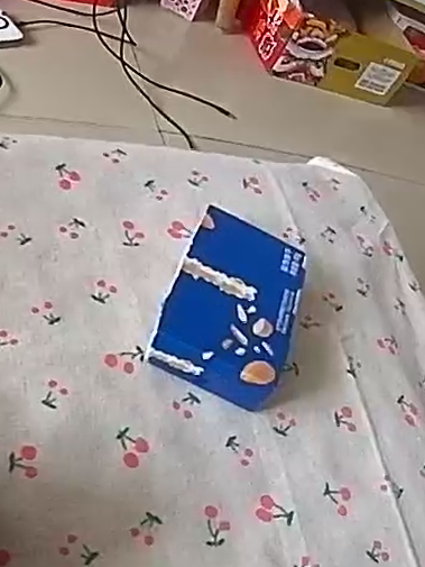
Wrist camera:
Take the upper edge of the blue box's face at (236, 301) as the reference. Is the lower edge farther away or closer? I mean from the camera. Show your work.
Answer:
Normal (right, down, forward): (0.39, -0.59, -0.70)
Result: closer
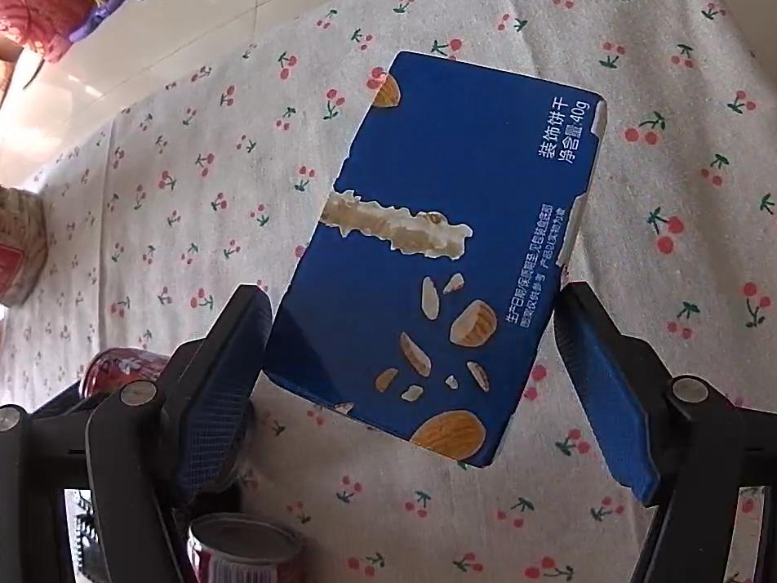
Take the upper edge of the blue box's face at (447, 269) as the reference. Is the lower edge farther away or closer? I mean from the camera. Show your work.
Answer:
Normal (right, down, forward): (-0.25, -0.16, -0.96)
Result: closer
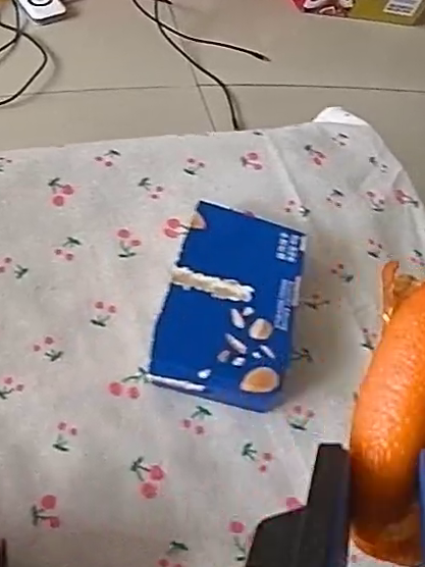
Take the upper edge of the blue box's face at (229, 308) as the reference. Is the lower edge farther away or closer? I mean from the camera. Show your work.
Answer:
Normal (right, down, forward): (0.20, -0.54, -0.82)
Result: closer
